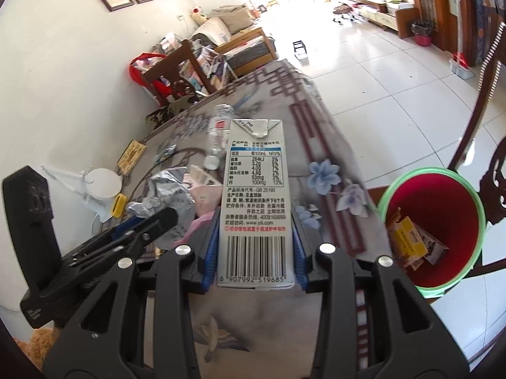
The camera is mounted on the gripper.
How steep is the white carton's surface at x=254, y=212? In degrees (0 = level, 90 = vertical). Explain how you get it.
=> Normal (right, down, forward): (-0.07, -0.43, -0.90)
Up: (-0.46, -0.45, -0.77)
Result: 24°
